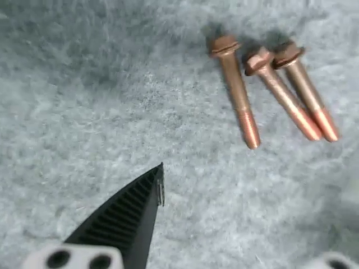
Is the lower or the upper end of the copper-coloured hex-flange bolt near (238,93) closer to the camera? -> upper
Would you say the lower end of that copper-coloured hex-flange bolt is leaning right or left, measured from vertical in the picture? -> right
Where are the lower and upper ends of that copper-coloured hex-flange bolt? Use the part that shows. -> (254,148) and (222,36)
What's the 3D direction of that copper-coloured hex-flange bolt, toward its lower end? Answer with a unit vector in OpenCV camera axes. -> (0.34, 0.90, 0.28)
